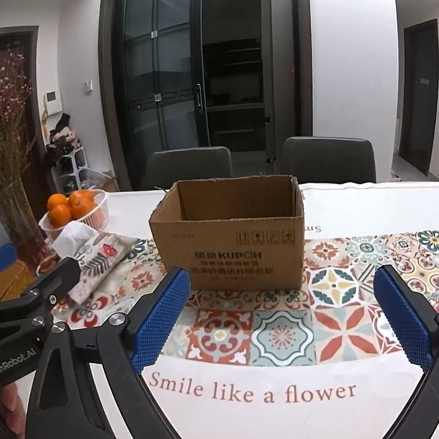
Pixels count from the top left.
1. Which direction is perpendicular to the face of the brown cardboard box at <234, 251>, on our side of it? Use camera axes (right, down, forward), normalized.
(-0.18, 0.55, -0.82)
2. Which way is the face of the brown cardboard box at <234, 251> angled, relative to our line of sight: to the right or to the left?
left
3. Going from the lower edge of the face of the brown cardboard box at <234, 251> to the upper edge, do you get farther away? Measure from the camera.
no
